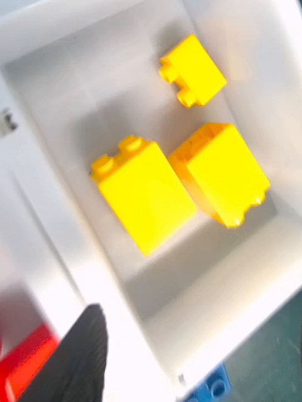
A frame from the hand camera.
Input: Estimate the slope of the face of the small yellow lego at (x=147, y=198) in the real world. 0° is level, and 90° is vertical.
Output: 1 deg.
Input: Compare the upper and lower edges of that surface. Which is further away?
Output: Lower.
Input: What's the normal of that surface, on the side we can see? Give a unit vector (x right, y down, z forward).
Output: (0.25, 0.24, -0.94)
